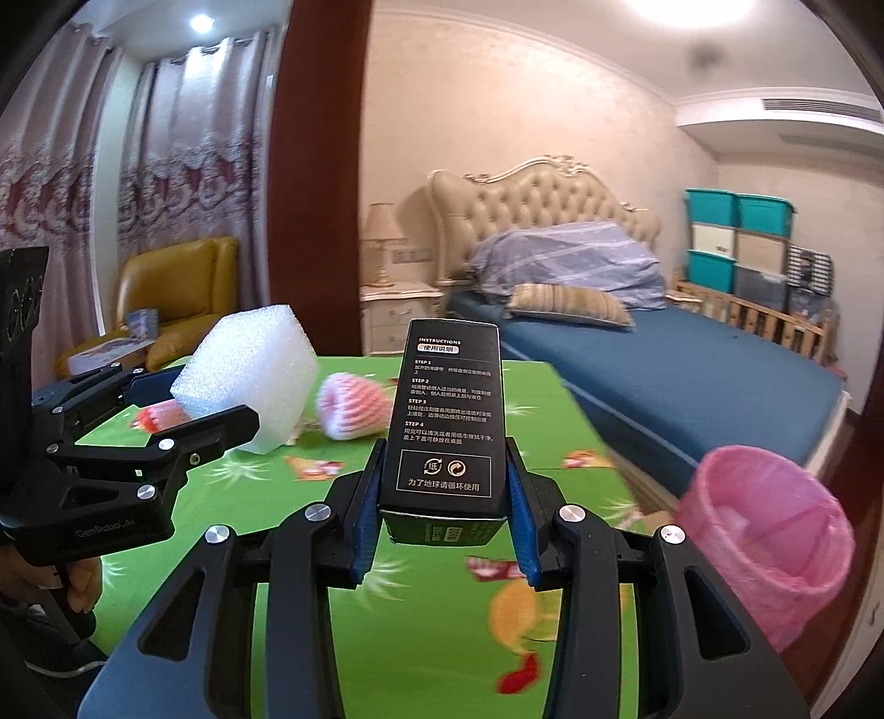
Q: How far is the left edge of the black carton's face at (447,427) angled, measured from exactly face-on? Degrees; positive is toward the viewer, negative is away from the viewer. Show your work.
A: Normal (right, down, forward): [0.05, -0.67, -0.74]
Result: 4
